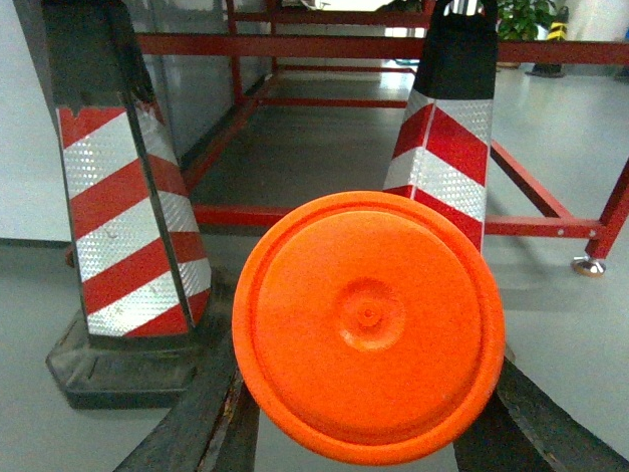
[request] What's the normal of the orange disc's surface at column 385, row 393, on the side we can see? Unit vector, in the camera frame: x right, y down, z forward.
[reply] [-0.02, -0.12, -0.99]
